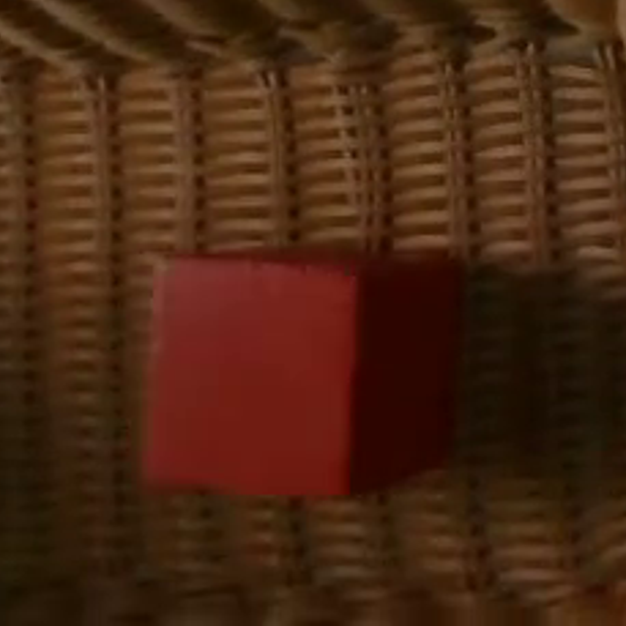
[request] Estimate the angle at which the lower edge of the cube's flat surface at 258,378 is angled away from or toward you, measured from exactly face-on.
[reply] 6° away
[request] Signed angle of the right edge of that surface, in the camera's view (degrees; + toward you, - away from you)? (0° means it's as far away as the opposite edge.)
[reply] 28
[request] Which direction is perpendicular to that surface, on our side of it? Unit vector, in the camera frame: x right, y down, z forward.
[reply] x=-0.45, y=0.06, z=-0.89
